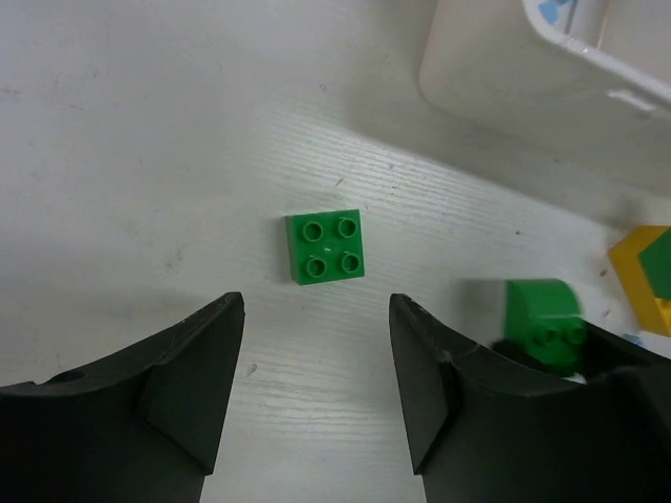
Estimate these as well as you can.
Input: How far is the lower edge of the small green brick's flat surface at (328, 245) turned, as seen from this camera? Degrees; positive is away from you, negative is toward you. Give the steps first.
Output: Normal (right, down, forward): x=0.25, y=0.09, z=-0.96
Result: 4
